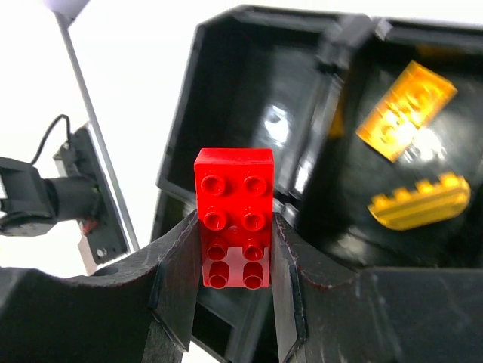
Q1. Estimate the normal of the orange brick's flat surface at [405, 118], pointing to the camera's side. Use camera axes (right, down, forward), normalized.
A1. (-0.55, 0.08, -0.83)

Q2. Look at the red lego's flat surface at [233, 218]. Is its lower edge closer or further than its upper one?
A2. further

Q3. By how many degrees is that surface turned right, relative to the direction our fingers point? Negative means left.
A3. -1

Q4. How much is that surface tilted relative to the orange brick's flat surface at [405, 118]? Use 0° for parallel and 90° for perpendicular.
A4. 35 deg

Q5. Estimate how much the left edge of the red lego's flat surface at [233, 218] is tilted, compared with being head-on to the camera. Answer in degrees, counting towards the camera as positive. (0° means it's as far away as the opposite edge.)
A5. -5

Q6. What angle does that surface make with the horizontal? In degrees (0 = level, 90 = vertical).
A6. 35 deg

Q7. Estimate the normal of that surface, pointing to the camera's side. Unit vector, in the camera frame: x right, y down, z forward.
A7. (-0.05, 0.41, -0.91)

